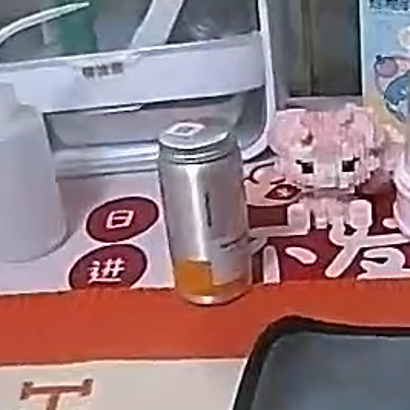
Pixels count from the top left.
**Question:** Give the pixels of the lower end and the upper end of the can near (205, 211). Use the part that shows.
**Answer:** (214, 304) and (196, 119)

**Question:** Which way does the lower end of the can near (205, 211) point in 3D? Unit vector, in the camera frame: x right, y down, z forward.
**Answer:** (0.10, 0.91, 0.40)

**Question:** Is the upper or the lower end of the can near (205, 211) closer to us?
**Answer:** The upper end.

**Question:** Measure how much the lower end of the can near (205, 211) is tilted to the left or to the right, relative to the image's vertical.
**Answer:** 6° to the right.

